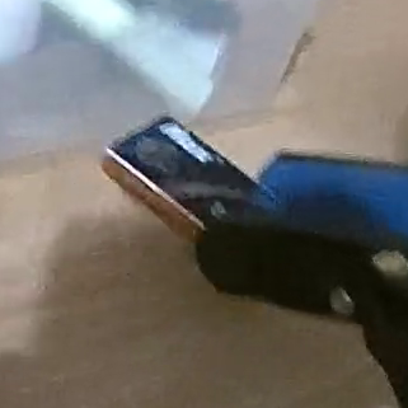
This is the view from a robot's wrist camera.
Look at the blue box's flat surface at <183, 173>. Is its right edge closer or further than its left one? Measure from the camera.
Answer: further
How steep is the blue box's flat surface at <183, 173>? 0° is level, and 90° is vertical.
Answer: 5 degrees
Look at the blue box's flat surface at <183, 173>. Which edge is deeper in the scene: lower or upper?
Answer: the upper edge
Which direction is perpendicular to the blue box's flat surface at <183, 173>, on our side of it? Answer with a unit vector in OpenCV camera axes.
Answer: x=0.27, y=-0.72, z=-0.64
